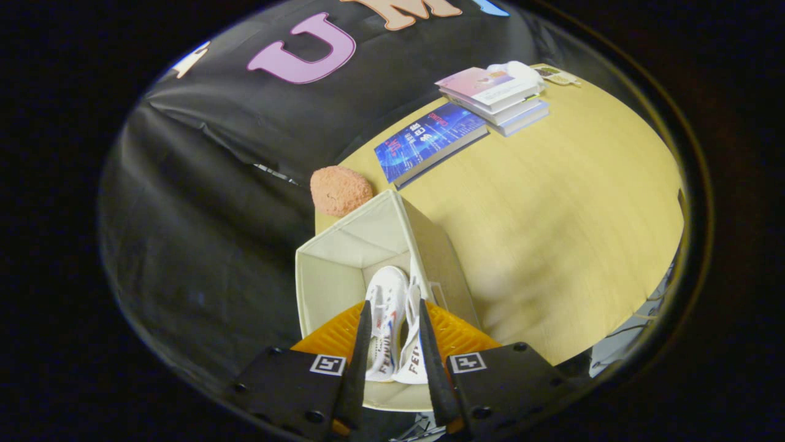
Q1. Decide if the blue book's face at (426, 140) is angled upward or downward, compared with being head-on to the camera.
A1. Upward.

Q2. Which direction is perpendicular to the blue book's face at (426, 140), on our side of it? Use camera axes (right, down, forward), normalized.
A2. [-0.55, -0.33, -0.77]

